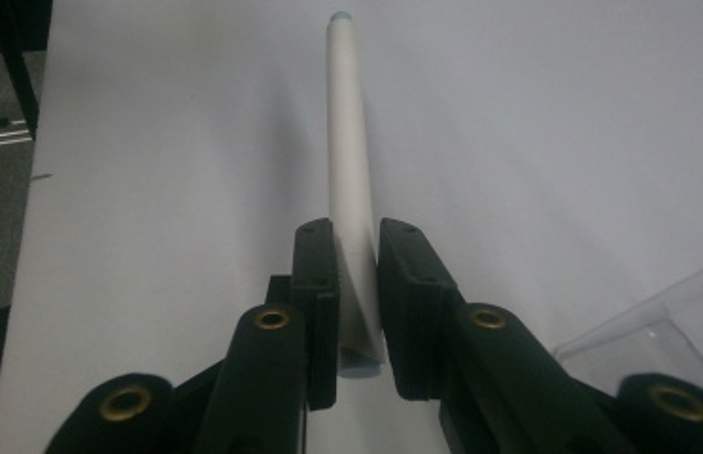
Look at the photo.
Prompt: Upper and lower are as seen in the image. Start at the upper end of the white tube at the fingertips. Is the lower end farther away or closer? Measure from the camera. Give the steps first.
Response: Ends: lower (364, 377); upper (338, 12)
Axis, upper to lower (right, down, forward): [0.06, 0.85, -0.52]
Result: closer

